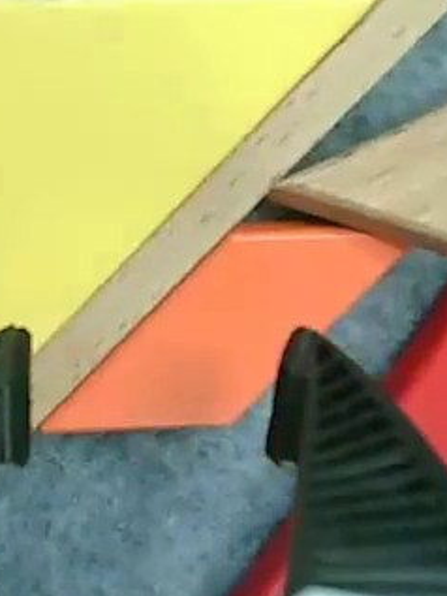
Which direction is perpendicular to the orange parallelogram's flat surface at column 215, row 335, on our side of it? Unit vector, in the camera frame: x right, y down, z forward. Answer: x=0.25, y=0.31, z=-0.92
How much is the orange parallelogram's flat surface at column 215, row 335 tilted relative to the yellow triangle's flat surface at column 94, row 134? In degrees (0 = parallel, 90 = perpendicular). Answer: 2 deg.
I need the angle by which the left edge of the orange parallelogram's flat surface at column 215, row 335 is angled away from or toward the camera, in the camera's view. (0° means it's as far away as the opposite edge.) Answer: Toward the camera by 15 deg.
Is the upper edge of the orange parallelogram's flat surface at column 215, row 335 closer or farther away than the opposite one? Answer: Closer.
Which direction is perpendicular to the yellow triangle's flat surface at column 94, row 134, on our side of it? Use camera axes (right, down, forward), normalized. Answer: x=0.22, y=0.30, z=-0.93
